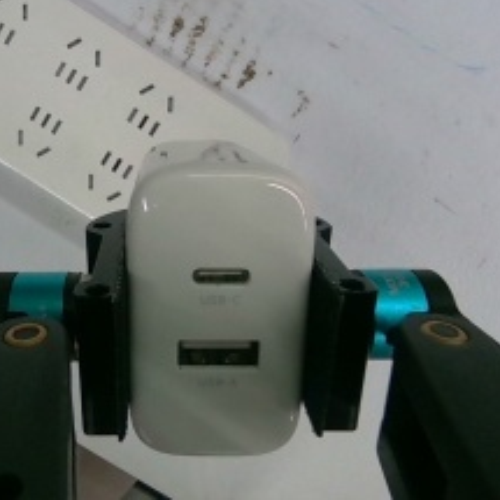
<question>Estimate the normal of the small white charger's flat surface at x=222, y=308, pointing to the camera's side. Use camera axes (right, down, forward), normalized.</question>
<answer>(0.18, 0.29, -0.94)</answer>
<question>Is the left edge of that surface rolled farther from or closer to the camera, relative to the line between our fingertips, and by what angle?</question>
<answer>farther by 1 degree</answer>
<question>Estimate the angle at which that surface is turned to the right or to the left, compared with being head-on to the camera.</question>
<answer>right by 8 degrees</answer>
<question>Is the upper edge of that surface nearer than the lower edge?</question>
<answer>yes</answer>
